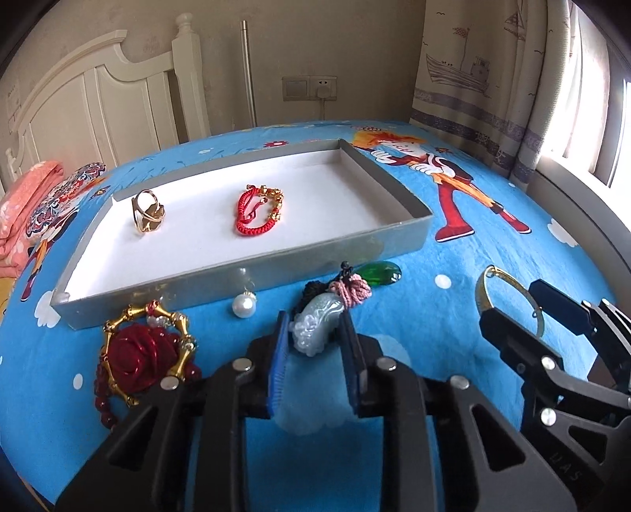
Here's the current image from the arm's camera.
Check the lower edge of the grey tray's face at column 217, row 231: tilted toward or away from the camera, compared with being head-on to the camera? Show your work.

Normal (right, down, forward): x=0.00, y=-0.69, z=-0.72
Result: toward

